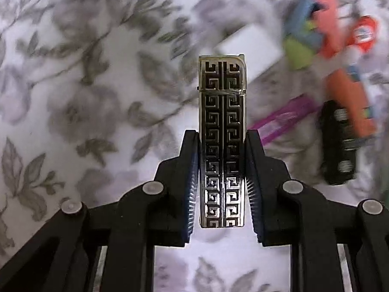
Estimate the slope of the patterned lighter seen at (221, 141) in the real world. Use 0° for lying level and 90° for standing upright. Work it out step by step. Ends: upper (221, 55); lower (221, 227)
Axis, lower to upper (right, down, forward): [-0.01, -0.97, -0.25]
Up: [0.03, -0.09, -1.00]
Result: 19°
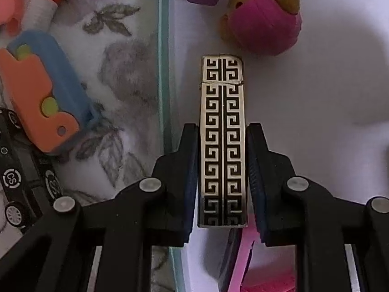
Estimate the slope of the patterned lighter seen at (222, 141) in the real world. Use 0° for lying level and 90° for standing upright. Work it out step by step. Ends: upper (220, 55); lower (225, 227)
Axis, lower to upper (right, down, forward): [0.01, -0.98, 0.18]
Up: [-0.03, 0.04, -1.00]
Result: 13°
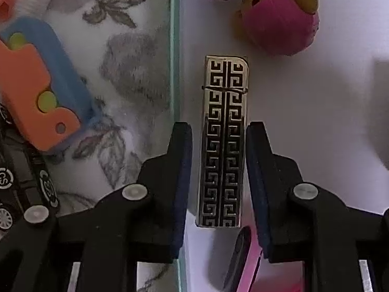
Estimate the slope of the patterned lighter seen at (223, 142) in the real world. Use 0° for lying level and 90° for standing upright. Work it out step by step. Ends: lower (220, 227); upper (226, 56)
Axis, upper to lower (right, down, forward): [-0.04, 1.00, 0.03]
Up: [0.00, 0.03, -1.00]
Result: 0°
